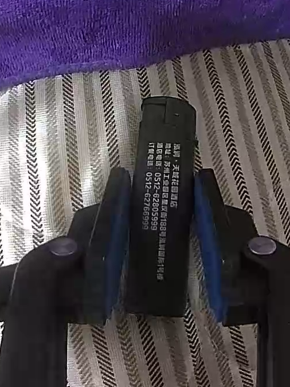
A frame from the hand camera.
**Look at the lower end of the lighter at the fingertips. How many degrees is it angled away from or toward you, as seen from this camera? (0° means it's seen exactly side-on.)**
toward by 4 degrees

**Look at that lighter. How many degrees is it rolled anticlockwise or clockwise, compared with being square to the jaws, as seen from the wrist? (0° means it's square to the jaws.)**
clockwise by 6 degrees

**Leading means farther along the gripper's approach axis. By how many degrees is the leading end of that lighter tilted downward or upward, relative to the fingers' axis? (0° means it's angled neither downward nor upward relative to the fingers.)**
up by 52 degrees

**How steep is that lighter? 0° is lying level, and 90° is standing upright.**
7 degrees

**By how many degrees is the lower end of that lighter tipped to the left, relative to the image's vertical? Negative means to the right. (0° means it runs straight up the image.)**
5

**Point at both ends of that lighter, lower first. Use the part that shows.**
(x=152, y=316) and (x=172, y=96)

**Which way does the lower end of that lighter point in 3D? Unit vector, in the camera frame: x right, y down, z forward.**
x=-0.10, y=0.99, z=-0.09

